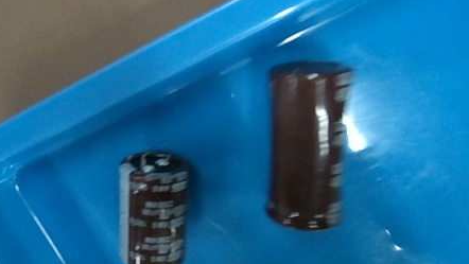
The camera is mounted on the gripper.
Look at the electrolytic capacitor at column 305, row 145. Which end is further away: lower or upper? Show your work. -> Ends: upper column 305, row 61; lower column 304, row 229
Axis, lower to upper (right, down, forward): [-0.05, -0.95, -0.31]
Result: Lower.
